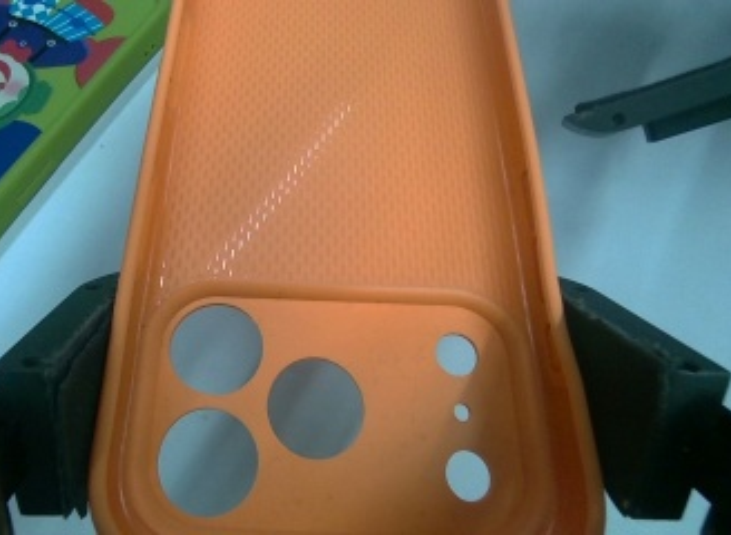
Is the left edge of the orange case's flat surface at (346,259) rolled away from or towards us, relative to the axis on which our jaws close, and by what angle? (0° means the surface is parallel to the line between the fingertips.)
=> 0°
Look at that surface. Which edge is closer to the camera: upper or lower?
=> the lower edge
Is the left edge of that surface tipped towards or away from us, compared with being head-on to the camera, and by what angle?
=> 8° towards us
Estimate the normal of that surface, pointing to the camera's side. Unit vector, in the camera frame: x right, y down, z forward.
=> [0.16, -0.36, -0.92]
